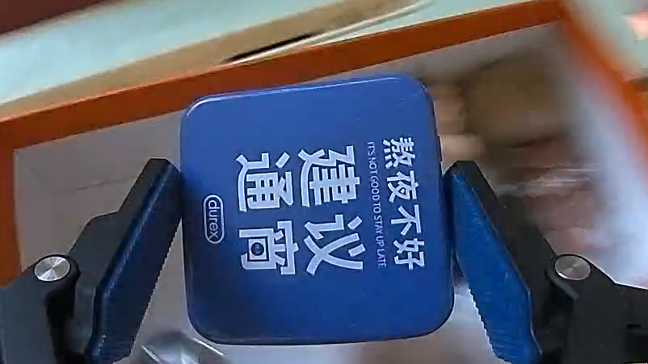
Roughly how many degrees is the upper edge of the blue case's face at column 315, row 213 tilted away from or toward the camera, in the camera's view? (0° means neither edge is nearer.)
8° away from the camera
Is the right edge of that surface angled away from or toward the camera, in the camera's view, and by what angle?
5° toward the camera
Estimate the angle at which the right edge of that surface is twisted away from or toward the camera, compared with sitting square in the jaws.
7° toward the camera
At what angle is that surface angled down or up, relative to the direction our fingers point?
42° up
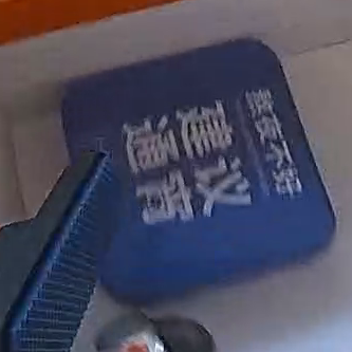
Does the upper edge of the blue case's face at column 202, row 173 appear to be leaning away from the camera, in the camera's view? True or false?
true
